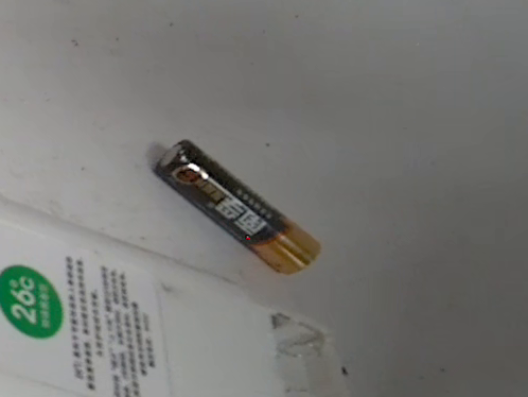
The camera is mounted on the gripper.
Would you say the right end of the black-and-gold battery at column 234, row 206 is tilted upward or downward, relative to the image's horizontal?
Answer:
Down
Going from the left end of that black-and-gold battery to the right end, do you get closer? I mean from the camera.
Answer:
No
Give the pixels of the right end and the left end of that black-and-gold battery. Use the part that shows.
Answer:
column 310, row 263 and column 164, row 153
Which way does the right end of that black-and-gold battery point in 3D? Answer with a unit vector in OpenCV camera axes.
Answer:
[0.68, 0.62, 0.39]
